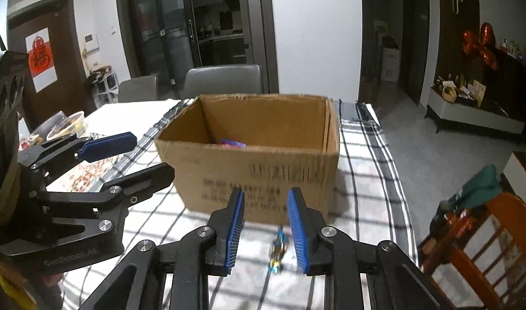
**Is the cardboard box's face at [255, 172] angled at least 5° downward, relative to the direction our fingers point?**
yes

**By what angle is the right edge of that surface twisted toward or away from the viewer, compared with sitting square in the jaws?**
toward by 12°

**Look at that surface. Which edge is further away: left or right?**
left

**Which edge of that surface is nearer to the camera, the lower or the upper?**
upper

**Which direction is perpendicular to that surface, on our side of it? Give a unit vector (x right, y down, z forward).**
[-0.22, 0.64, -0.74]

